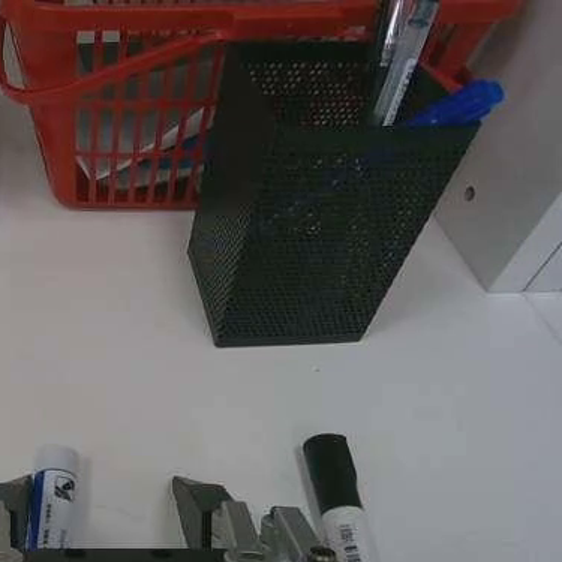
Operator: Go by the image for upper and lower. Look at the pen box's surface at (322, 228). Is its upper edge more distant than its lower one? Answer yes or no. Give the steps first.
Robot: Normal (right, down, forward): [0.26, 0.69, -0.67]
Result: No
